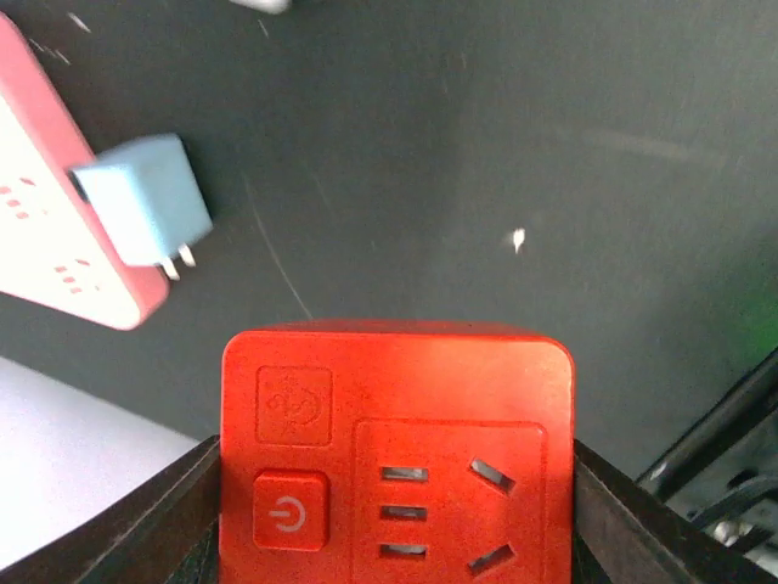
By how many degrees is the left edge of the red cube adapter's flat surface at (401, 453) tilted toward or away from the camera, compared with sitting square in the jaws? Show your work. Normal (right, down, forward): (-0.07, -0.03, -1.00)
Line between the fingertips: (1.00, 0.00, -0.02)
Result: Away by 3 degrees.
